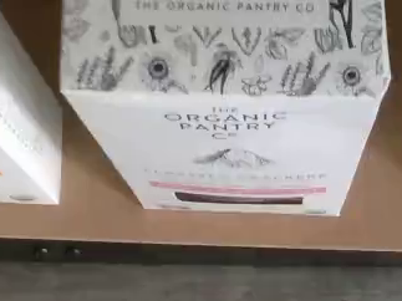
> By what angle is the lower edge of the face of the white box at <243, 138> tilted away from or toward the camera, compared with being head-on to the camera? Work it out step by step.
Normal (right, down, forward): (-0.03, 0.95, -0.32)
Result: away from the camera by 70 degrees
